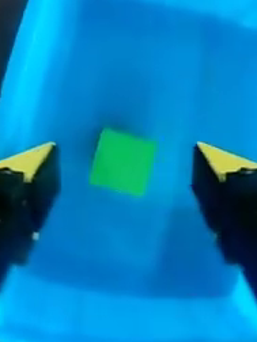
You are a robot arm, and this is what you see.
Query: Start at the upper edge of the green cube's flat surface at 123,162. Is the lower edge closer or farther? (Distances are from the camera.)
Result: farther
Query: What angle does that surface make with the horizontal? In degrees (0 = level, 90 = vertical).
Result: 3 degrees
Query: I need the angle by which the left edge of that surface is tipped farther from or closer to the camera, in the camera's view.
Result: closer by 4 degrees
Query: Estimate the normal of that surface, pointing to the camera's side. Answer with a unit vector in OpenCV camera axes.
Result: [0.09, 0.22, -0.97]
